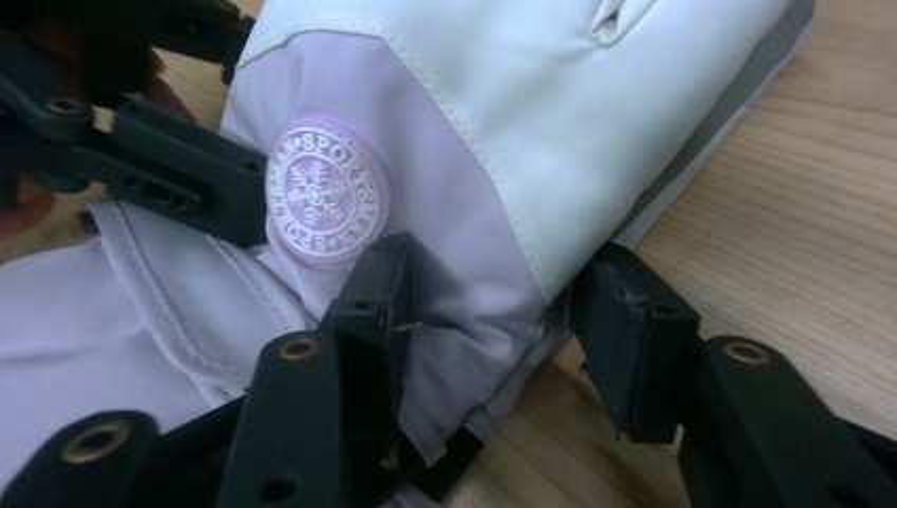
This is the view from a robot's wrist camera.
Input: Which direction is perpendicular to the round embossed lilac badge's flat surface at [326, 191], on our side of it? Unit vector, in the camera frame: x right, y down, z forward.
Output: [-0.05, 0.33, -0.94]
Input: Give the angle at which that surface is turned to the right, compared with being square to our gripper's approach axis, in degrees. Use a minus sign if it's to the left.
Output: -3
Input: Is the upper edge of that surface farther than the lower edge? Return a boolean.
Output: False
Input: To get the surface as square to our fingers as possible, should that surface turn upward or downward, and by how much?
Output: Turn it 2° upward.
